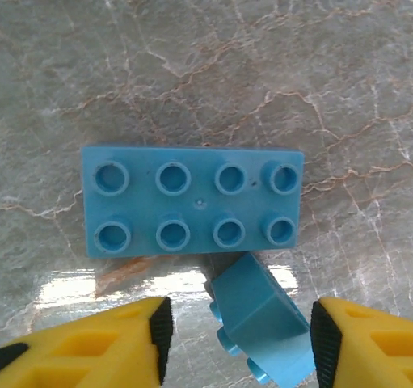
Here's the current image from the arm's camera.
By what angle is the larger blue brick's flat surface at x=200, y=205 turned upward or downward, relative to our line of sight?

14 deg downward.

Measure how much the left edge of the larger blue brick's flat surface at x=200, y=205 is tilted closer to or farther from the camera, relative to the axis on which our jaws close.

14 deg closer to the camera.

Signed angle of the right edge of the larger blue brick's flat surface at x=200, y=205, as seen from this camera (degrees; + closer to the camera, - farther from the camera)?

-7

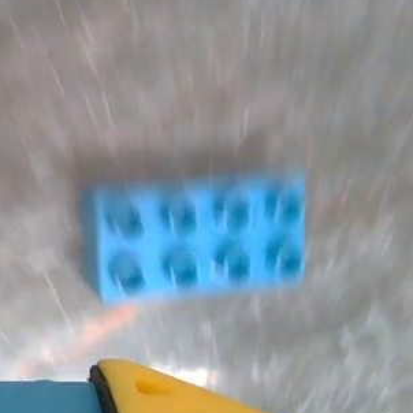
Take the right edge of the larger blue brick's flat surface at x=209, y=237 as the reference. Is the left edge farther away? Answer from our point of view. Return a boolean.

False

